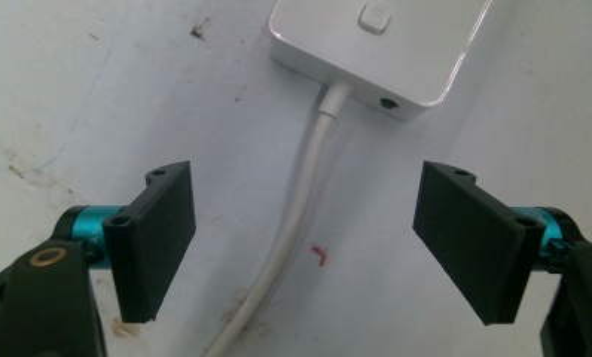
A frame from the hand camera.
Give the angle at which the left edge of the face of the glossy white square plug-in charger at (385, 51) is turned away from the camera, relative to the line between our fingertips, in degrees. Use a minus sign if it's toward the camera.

2

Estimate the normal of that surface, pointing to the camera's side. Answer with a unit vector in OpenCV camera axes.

(0.03, -0.03, -1.00)

